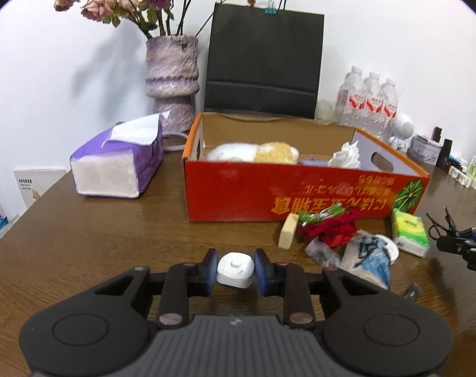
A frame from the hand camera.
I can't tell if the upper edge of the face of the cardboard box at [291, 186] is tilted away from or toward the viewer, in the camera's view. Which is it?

Toward

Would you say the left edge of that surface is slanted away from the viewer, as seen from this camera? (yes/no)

No

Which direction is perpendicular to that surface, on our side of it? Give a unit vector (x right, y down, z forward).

[0.08, 0.54, -0.84]

